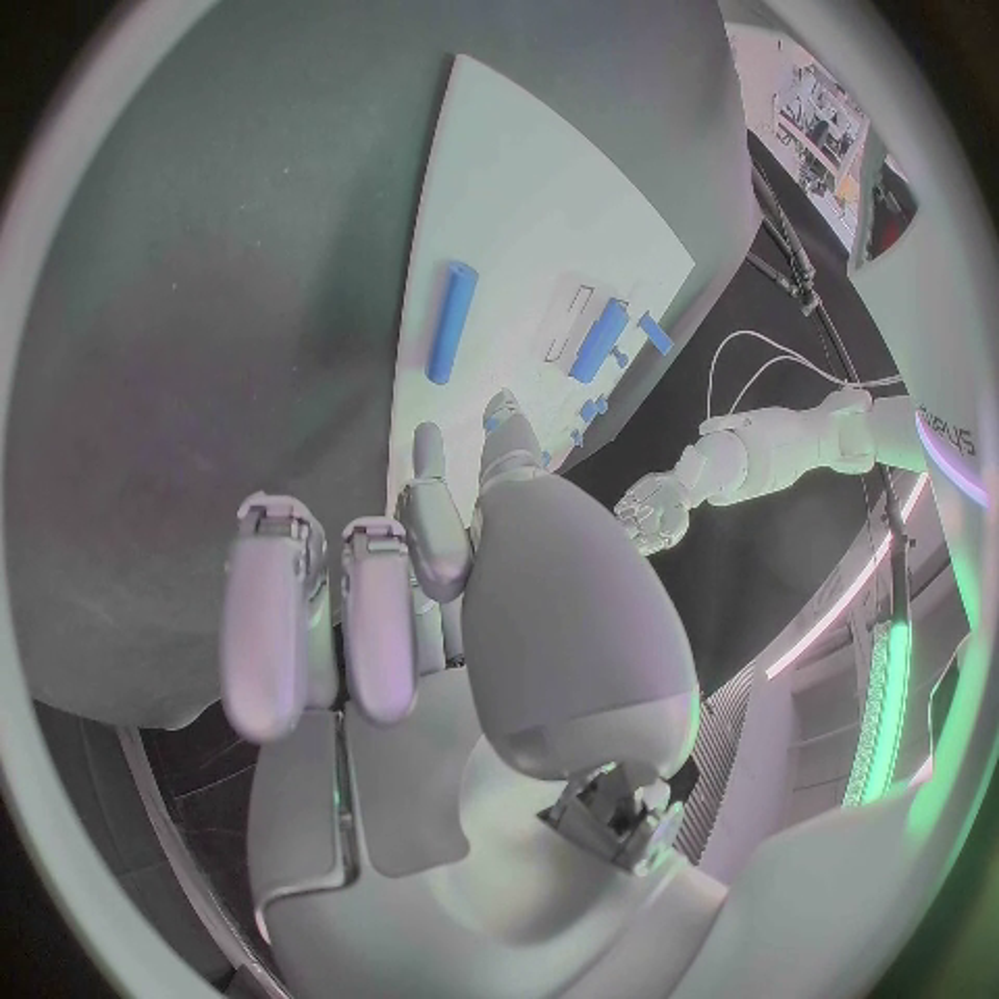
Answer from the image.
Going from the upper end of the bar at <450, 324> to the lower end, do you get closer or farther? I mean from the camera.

farther

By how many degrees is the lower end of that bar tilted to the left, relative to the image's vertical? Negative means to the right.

15

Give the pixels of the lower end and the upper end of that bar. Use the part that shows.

<435, 383> and <466, 264>

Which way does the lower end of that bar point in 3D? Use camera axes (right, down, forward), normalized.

x=-0.38, y=0.55, z=0.74

